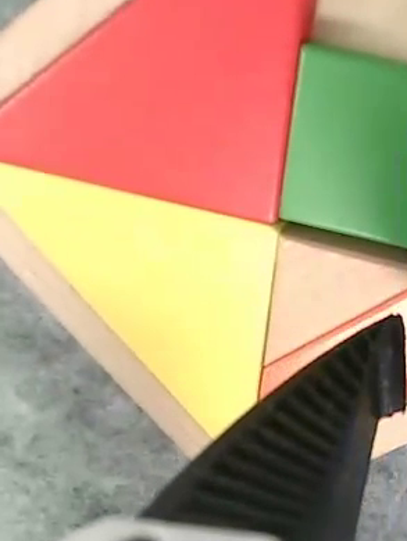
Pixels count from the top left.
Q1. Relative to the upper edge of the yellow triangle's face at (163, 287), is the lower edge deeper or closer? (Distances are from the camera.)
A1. Deeper.

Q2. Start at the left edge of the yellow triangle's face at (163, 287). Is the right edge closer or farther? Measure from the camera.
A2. Closer.

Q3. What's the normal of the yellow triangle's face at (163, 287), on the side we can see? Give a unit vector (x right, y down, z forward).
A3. x=-0.43, y=0.48, z=-0.76

